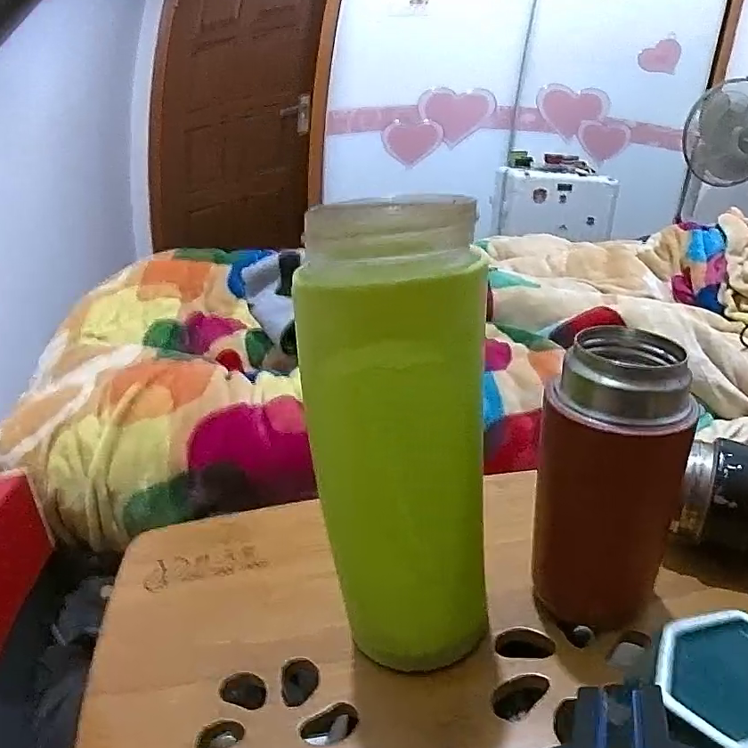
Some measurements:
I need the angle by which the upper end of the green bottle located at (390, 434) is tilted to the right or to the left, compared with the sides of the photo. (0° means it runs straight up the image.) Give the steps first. Ends: upper (384, 198); lower (426, 670)
Result: 5 degrees left
